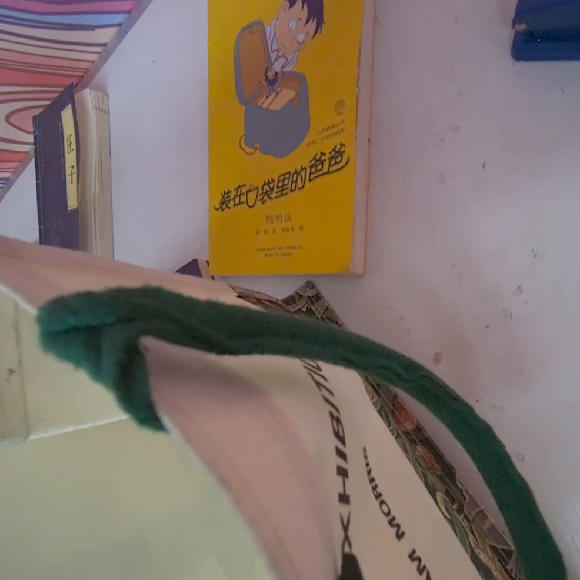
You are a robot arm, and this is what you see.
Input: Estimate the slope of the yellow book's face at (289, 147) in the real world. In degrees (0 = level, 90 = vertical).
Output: 3 degrees
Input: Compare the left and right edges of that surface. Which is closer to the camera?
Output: right
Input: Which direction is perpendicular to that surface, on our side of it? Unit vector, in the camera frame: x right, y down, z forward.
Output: (-0.62, -0.06, -0.78)
